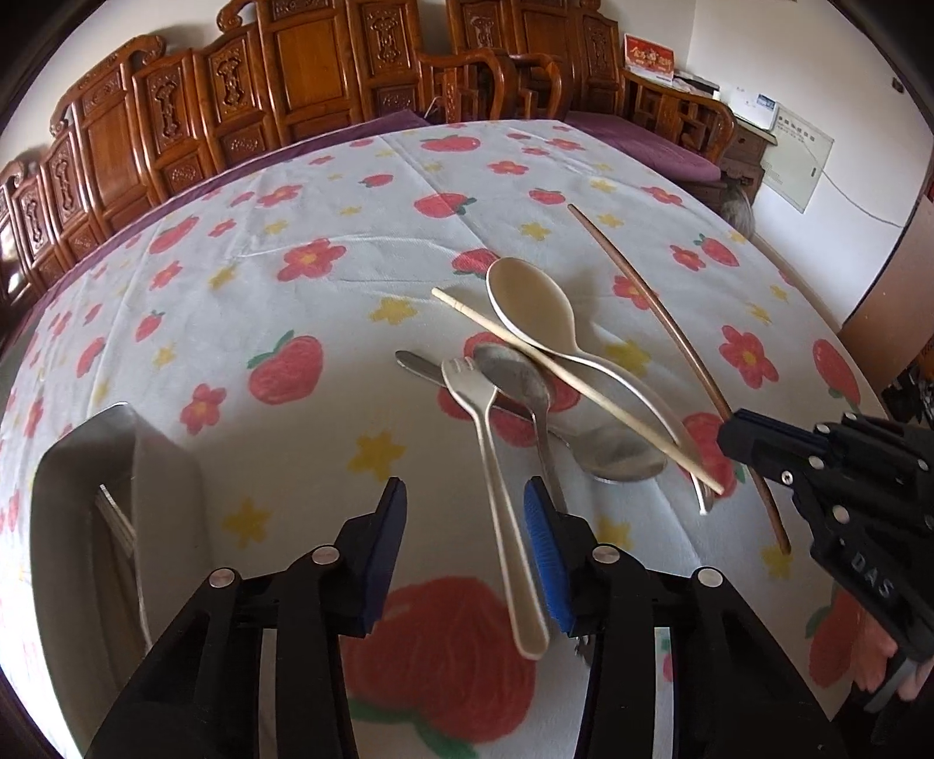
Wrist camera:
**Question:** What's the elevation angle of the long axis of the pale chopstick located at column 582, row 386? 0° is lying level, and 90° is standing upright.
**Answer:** 7°

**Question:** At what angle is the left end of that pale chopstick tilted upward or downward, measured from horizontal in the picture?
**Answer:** up by 35°

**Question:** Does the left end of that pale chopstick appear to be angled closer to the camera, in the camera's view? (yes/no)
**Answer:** no

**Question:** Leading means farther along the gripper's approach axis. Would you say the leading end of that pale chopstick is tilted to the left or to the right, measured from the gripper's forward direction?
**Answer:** left

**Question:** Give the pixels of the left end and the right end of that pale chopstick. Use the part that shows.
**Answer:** column 431, row 290 and column 722, row 492

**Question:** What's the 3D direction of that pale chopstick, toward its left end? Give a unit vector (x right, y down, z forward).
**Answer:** [-0.68, -0.53, 0.51]

